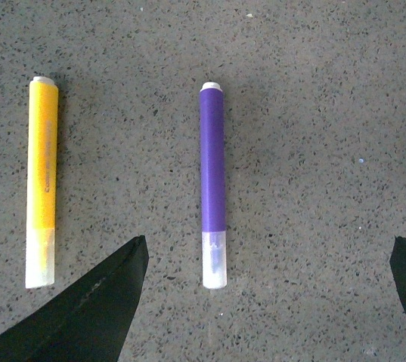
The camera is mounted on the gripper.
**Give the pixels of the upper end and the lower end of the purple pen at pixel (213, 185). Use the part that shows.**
(210, 82) and (216, 288)

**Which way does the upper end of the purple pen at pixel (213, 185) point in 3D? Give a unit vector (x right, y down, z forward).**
[-0.02, -0.99, 0.11]

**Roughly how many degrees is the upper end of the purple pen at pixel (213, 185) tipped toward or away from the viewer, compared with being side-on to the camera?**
Away by 6 degrees

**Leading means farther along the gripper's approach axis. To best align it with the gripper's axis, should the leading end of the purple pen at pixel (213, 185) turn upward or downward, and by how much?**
Turn it down by 55 degrees

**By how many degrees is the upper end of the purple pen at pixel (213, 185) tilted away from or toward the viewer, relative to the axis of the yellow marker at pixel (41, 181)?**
Away by 2 degrees

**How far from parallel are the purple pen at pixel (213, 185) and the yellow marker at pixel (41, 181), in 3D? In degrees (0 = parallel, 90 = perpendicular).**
2 degrees

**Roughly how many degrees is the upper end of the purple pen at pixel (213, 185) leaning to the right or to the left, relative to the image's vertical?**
Left by 2 degrees

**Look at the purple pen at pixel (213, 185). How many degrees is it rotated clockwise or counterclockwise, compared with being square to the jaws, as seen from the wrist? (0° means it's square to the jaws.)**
CCW by 4 degrees

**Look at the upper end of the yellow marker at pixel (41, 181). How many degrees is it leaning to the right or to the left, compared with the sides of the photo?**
Right by 1 degree

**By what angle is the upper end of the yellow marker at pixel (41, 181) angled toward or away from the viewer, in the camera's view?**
Away by 5 degrees

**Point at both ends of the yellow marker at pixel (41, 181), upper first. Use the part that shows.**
(43, 76) and (41, 286)

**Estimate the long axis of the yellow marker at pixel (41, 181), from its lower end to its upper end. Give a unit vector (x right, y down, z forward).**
[-0.02, -1.00, 0.08]

